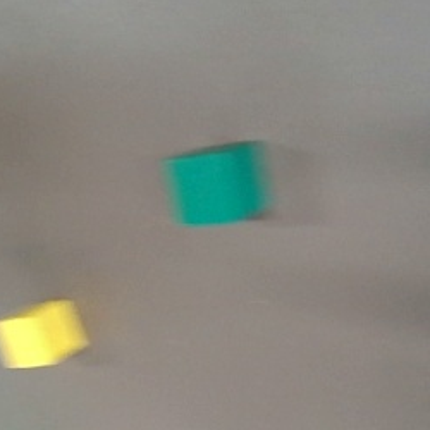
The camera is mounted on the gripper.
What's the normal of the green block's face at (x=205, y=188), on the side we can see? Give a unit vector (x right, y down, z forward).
(-0.50, 0.24, -0.83)

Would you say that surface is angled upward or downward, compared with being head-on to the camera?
downward

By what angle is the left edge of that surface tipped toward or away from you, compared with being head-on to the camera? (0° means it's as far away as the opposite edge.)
32 degrees away from me

